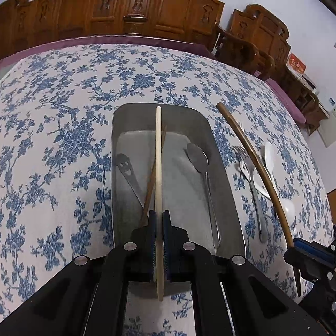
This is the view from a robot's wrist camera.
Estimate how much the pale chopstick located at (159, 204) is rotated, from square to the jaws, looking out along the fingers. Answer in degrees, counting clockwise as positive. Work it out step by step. Ends: upper (157, 106); lower (160, 301)
Axis, lower to upper (right, down, forward): [-0.04, -0.88, 0.47]
Fingers: [-0.06, -0.22, 0.97]
Result: -1
